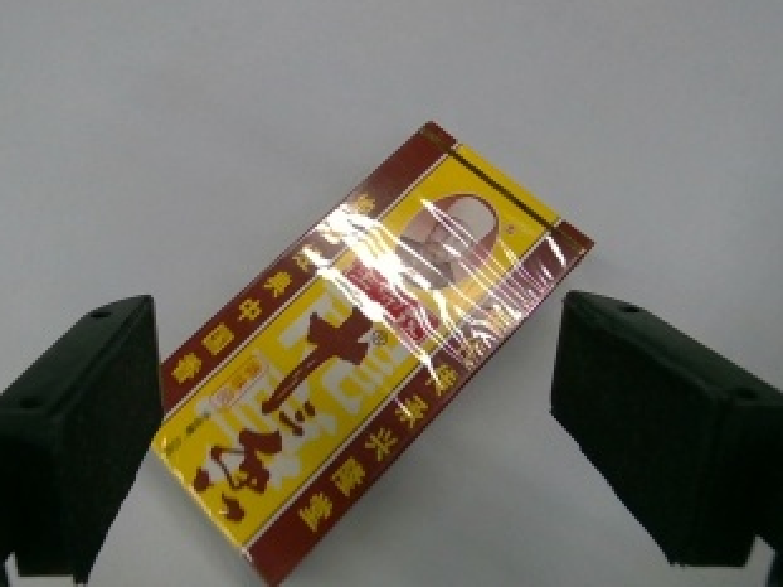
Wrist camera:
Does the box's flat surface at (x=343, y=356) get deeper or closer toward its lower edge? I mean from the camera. Closer.
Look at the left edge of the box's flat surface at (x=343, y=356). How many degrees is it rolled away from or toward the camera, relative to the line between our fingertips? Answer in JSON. {"direction": "away", "degrees": 4}
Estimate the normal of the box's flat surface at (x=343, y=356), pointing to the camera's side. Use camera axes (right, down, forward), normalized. [0.07, -0.30, -0.95]
